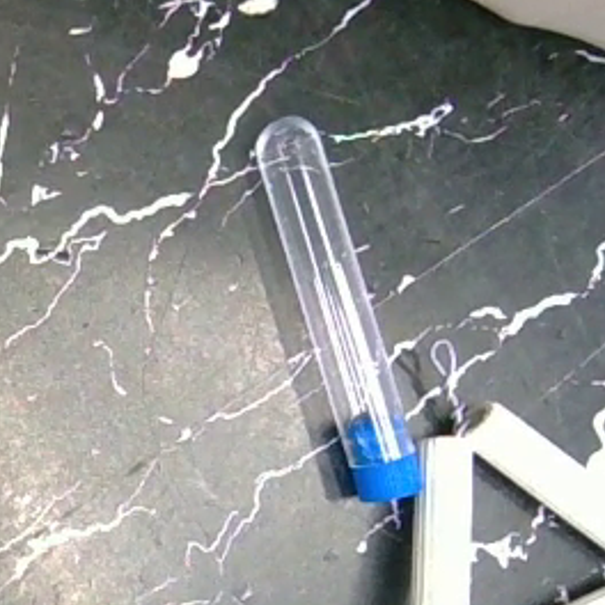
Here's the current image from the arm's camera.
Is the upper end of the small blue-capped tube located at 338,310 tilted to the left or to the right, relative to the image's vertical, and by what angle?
Left by 16°.
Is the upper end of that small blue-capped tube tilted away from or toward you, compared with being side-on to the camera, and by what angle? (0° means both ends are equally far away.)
Toward by 2°.
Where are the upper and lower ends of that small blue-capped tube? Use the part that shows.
284,118 and 390,501
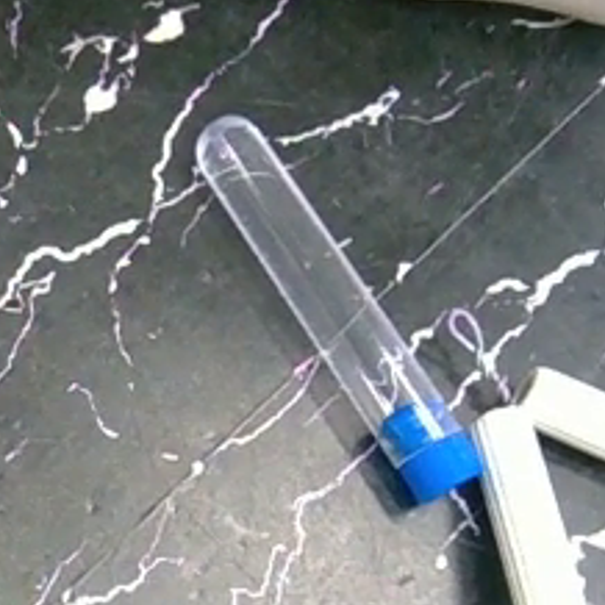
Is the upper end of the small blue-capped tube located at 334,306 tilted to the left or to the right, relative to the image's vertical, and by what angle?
Left by 34°.
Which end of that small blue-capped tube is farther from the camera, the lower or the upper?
Upper.
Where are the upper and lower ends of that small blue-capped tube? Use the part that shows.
210,125 and 458,488
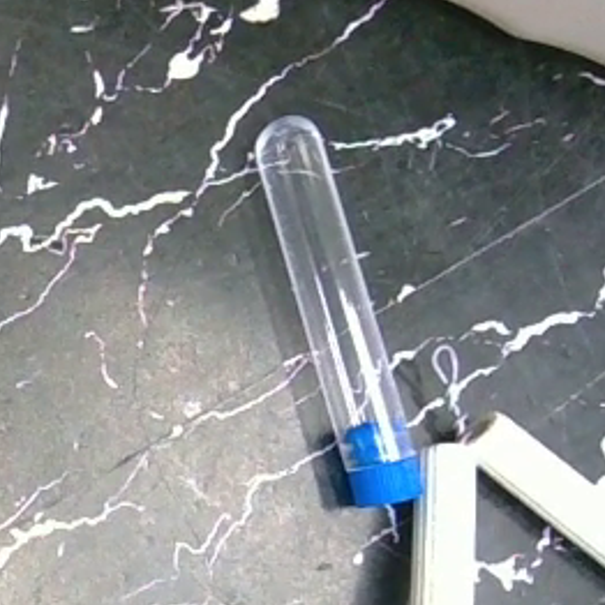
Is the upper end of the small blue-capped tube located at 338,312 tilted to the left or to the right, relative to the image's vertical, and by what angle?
Left by 16°.
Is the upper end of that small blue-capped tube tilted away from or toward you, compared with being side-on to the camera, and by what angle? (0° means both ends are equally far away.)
Away by 6°.
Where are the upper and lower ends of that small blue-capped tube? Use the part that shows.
282,118 and 393,504
